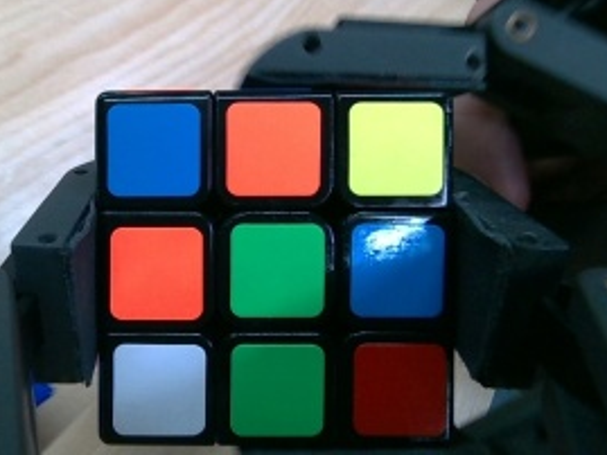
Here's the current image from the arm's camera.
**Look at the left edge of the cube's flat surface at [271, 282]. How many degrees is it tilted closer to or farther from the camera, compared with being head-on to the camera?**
4° closer

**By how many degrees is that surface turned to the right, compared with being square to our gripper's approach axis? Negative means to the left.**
-3

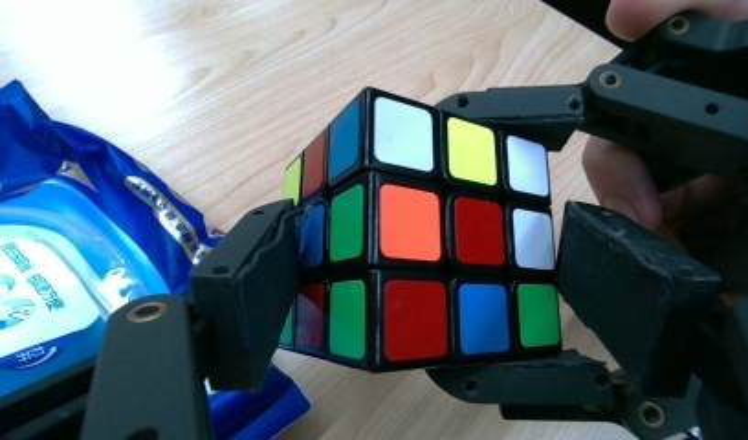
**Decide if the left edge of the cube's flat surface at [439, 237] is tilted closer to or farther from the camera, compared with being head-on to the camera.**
Closer

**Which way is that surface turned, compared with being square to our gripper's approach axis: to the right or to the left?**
Right

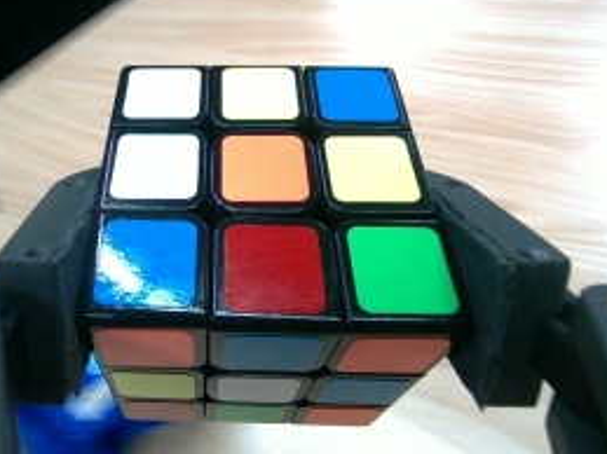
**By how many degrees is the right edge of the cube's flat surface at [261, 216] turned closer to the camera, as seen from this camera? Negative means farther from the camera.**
-5

